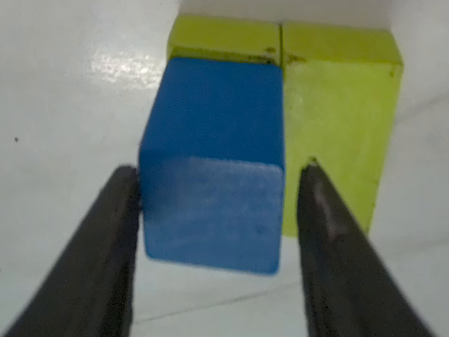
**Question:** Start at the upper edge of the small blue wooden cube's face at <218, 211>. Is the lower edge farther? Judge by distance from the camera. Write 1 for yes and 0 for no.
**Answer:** 1

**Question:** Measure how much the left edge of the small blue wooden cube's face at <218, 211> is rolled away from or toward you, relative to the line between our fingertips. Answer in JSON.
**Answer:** {"direction": "away", "degrees": 6}

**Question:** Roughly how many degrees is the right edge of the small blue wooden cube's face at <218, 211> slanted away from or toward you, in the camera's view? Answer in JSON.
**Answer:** {"direction": "toward", "degrees": 7}

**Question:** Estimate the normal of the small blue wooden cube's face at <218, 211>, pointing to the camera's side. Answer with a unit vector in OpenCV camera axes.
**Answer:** (-0.07, 0.67, -0.74)

